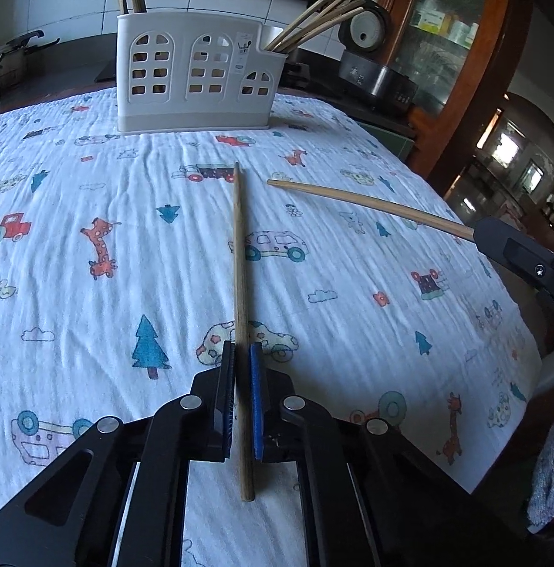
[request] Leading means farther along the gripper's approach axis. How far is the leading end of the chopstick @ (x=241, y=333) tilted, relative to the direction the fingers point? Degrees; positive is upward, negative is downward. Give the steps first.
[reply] Ends: upper (x=237, y=162); lower (x=247, y=501)
Axis, lower to upper (right, down, forward): (-0.10, -0.82, 0.56)
Fingers: (-0.13, -0.27, 0.95)
Result: 40
